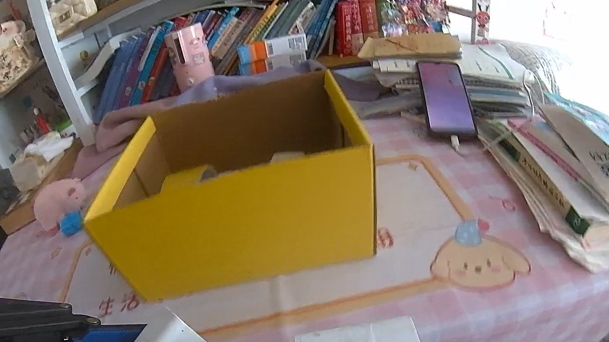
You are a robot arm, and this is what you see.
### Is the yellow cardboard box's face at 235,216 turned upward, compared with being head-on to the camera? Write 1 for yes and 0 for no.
0

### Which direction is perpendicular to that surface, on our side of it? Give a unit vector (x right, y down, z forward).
(0.11, 0.54, -0.84)

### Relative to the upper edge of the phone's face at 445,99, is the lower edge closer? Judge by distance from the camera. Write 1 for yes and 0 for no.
1

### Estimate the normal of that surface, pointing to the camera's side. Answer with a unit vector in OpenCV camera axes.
(-0.24, -0.48, -0.84)

